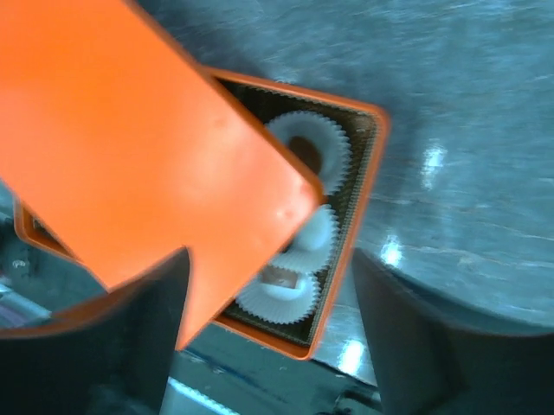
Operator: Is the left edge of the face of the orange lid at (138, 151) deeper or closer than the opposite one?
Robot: deeper
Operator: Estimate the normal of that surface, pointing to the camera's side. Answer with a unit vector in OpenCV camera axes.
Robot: (-0.34, 0.23, -0.91)
